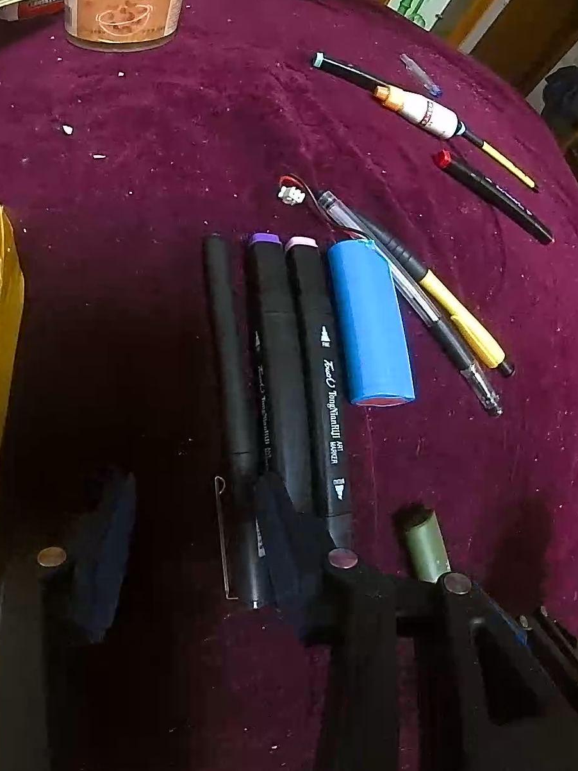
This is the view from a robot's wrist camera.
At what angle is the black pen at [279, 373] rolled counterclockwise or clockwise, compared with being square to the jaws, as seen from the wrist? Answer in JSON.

{"direction": "CCW", "degrees": 5}

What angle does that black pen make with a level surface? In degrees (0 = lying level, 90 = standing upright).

1°

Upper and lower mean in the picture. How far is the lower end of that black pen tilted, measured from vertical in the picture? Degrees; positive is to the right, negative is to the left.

7

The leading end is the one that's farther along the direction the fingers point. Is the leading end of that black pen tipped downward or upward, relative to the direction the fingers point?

up

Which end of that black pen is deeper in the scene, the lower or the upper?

upper

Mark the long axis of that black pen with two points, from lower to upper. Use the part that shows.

[293, 513] and [258, 233]

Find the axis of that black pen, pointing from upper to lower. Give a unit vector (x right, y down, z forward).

x=0.12, y=0.97, z=-0.22

